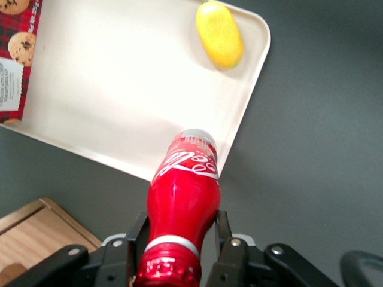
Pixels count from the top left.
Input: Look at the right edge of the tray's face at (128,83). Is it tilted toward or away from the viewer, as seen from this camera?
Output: Toward
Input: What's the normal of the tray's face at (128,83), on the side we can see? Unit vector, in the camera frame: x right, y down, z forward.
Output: (-0.11, 0.20, -0.97)
